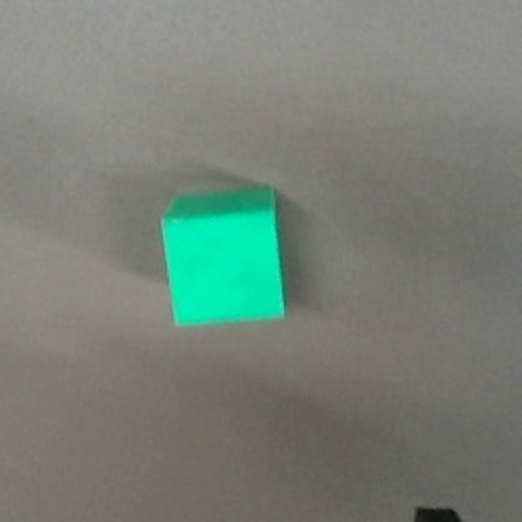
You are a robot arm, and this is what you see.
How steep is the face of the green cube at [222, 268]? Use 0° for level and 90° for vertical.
2°.
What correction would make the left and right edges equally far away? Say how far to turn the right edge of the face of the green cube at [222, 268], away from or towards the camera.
Turn it 7° away from the camera.
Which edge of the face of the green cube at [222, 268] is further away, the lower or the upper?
Lower.
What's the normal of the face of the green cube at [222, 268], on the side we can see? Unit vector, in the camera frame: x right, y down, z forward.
x=-0.07, y=0.26, z=-0.96
